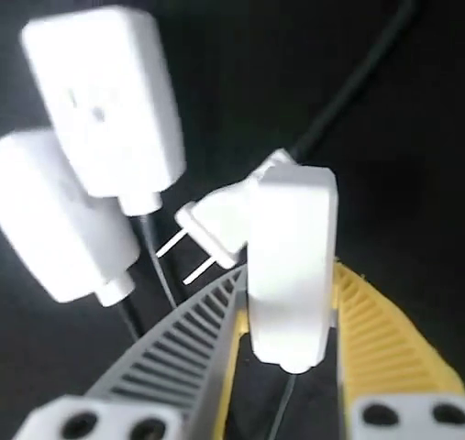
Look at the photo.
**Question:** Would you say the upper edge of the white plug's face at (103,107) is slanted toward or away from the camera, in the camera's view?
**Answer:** Toward the camera.

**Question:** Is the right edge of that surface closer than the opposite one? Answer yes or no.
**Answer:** Yes.

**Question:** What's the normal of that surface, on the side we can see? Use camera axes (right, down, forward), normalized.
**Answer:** [-0.17, 0.39, -0.90]

